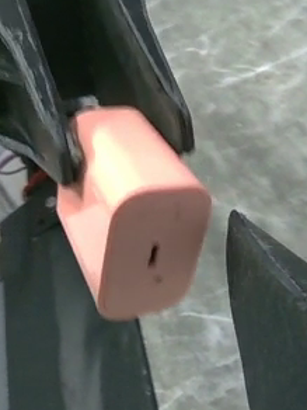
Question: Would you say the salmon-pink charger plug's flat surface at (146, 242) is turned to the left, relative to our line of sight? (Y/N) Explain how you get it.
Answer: Normal (right, down, forward): x=0.36, y=0.57, z=-0.74
Result: N

